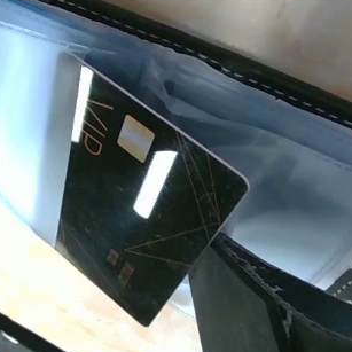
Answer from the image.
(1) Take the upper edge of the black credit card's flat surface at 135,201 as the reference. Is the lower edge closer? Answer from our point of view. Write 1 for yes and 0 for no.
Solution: 0
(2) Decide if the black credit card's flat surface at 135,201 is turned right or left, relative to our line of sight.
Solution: Left
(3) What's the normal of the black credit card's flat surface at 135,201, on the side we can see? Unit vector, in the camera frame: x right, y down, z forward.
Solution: [-0.52, 0.53, -0.67]
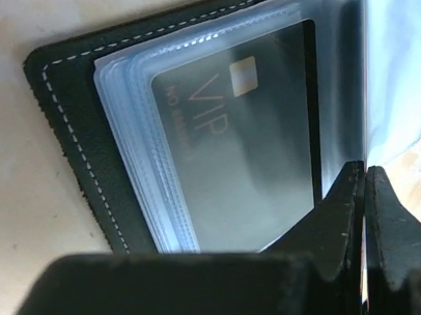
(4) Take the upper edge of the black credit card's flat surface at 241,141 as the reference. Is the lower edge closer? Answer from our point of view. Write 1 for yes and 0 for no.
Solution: 0
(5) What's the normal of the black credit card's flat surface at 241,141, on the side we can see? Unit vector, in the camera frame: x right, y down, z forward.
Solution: [0.51, 0.46, -0.72]
